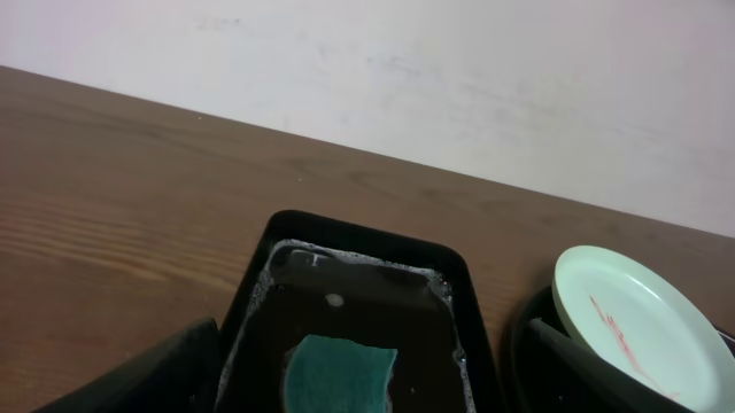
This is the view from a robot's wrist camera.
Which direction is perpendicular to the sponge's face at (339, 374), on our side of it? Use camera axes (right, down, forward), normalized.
x=0.27, y=-0.82, z=-0.50
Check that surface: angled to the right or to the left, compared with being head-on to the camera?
To the right.
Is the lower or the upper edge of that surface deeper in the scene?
The upper edge.
